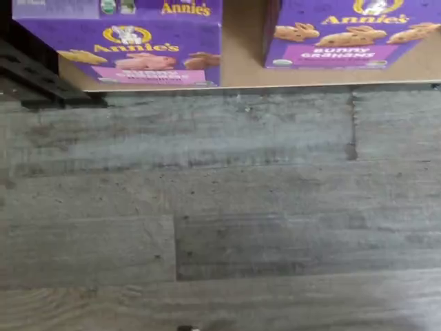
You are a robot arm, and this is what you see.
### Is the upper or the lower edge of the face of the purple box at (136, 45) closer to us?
The upper edge.

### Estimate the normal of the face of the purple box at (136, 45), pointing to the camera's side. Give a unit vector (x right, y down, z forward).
x=0.00, y=1.00, z=-0.05

